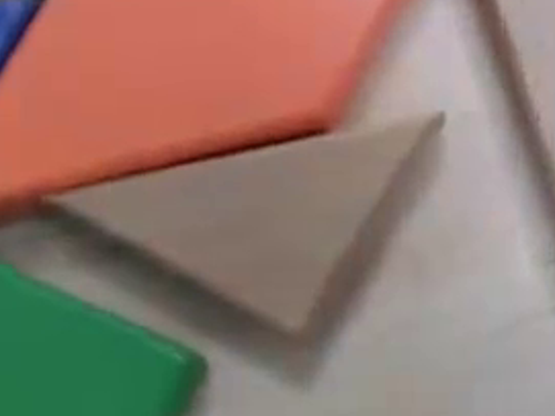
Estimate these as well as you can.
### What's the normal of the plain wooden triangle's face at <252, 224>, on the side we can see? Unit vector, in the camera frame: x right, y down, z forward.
[-0.15, -0.23, -0.96]

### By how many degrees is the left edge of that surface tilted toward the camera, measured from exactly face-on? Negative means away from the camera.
-10

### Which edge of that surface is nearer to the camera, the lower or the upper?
lower

